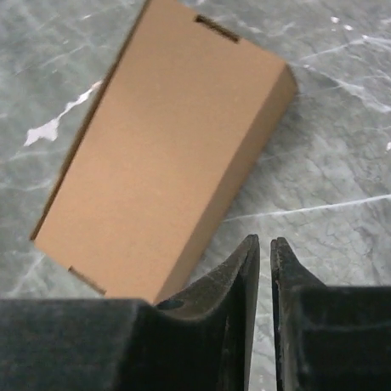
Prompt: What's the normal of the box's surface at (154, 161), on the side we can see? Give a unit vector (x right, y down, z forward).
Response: (-0.41, 0.05, -0.91)

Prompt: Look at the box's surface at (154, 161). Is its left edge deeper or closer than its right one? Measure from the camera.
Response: Deeper.

